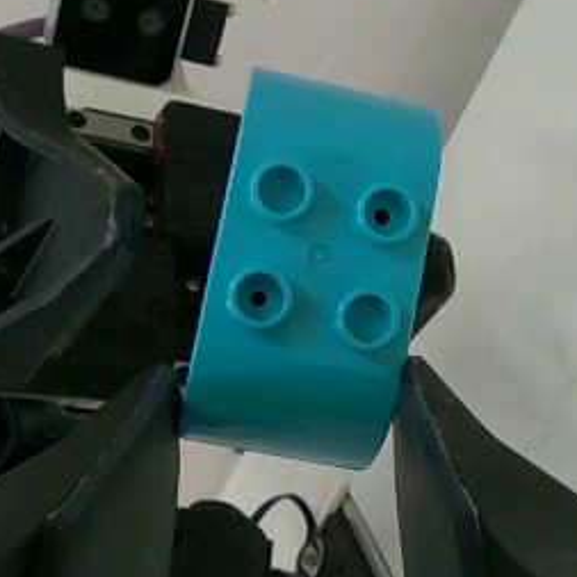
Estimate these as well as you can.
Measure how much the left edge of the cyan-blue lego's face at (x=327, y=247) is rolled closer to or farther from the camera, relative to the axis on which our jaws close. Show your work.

Normal (right, down, forward): (0.09, -0.17, -0.98)
Line between the fingertips: (1.00, -0.01, -0.04)
Result: closer by 8°

